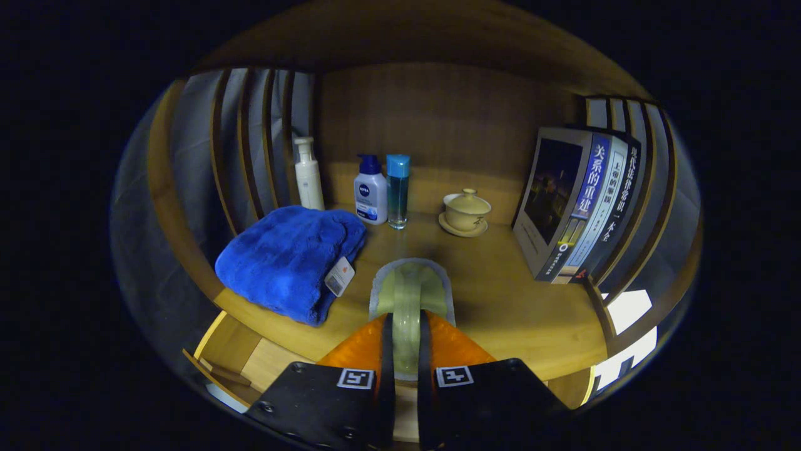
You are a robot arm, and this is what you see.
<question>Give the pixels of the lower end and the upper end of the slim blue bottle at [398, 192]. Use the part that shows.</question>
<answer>[396, 229] and [400, 154]</answer>
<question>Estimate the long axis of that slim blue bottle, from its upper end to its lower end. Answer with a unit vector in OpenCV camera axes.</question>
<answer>x=-0.04, y=0.80, z=0.60</answer>
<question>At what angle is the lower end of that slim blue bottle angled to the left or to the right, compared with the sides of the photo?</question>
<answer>3° left</answer>
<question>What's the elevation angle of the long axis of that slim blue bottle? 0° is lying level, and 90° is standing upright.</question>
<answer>85°</answer>
